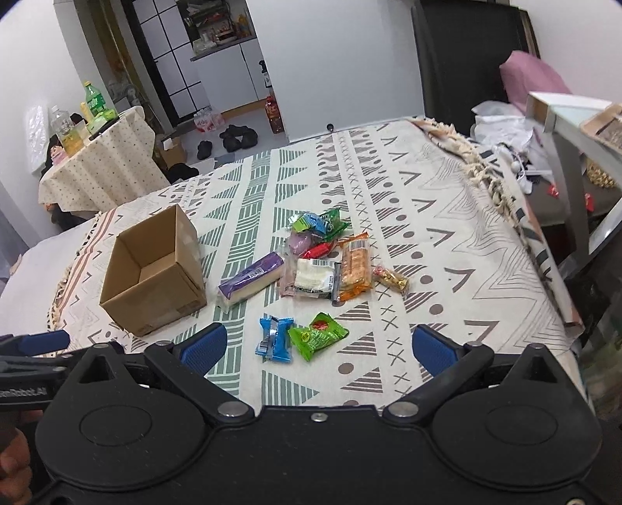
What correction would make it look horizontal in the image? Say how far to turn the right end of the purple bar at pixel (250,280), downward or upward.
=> turn it down by 32°
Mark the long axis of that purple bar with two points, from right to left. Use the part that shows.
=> (284,259) and (218,301)
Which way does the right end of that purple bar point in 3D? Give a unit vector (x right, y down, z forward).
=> (0.81, -0.51, 0.28)
